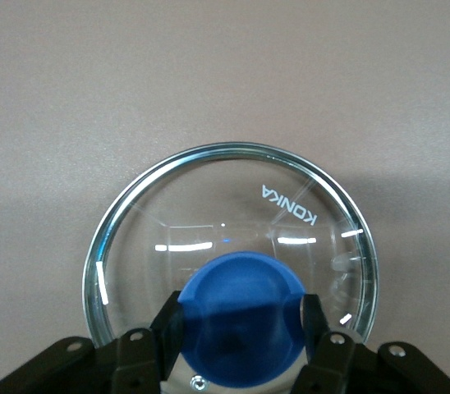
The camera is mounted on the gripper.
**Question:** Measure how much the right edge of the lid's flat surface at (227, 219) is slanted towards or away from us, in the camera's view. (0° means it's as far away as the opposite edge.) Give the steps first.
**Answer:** Normal (right, down, forward): [-0.07, 0.02, -1.00]
Result: Towards us by 4 degrees

